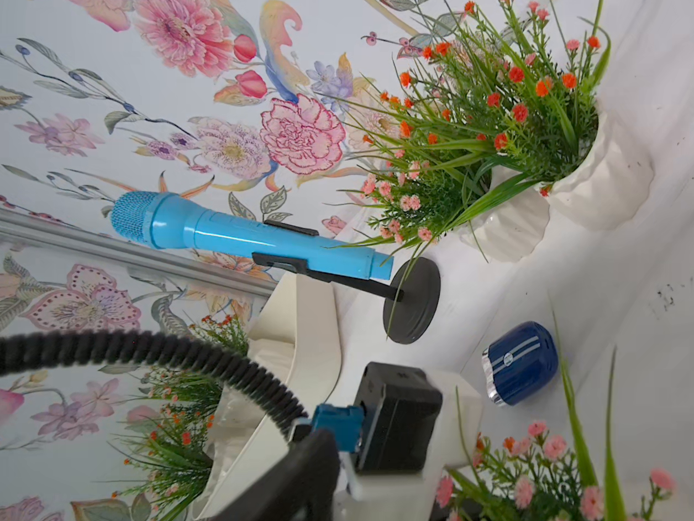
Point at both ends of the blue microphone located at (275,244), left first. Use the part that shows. (112,209) and (392,269)
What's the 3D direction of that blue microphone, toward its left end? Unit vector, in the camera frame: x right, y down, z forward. [-0.97, -0.22, 0.09]
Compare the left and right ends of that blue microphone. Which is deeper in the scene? Left
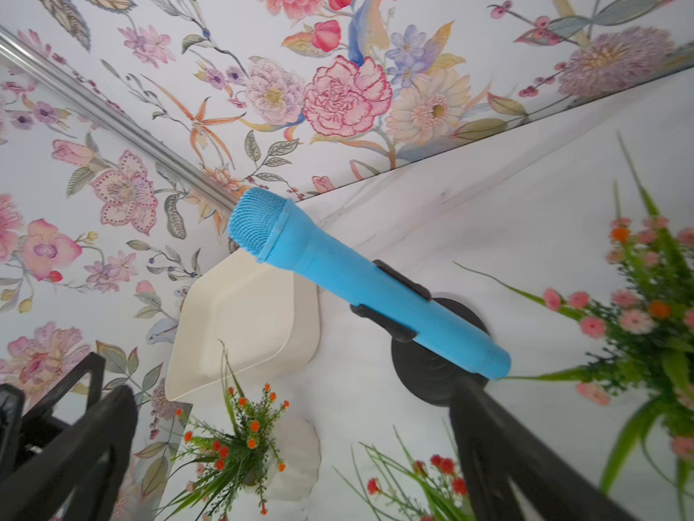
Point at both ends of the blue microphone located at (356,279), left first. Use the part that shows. (236,206) and (509,371)
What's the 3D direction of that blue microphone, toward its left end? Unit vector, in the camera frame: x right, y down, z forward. [-0.83, -0.47, -0.31]
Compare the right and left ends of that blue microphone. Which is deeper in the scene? Right
